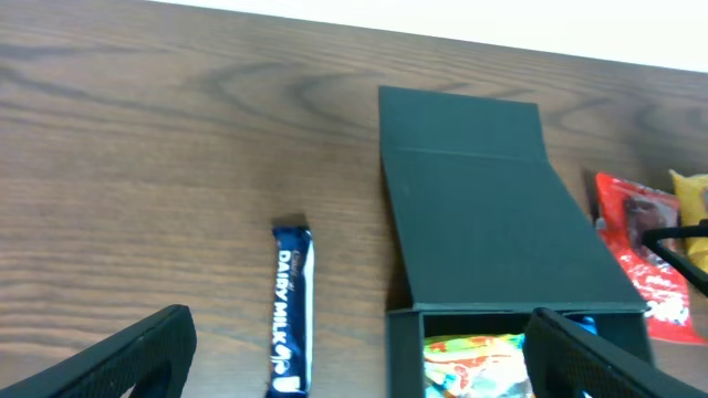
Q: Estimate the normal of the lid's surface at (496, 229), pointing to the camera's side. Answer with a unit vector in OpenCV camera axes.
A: x=0.15, y=-0.70, z=-0.70
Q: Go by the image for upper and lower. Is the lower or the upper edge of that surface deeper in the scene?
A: Upper.
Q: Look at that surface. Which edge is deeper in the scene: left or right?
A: Right.
